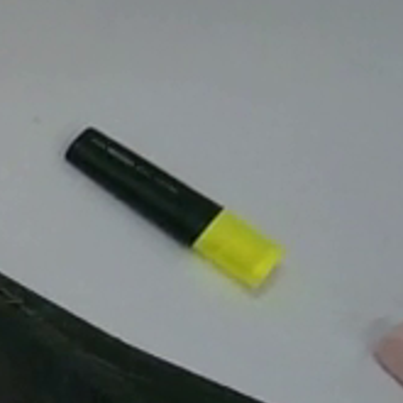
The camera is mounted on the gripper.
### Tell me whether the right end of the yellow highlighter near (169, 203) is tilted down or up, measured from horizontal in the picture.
down

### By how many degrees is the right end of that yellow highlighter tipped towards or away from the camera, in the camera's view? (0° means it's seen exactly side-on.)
towards by 3°

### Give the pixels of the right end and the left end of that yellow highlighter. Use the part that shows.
(272, 272) and (75, 139)

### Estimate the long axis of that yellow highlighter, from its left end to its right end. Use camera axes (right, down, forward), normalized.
(0.80, 0.60, -0.04)

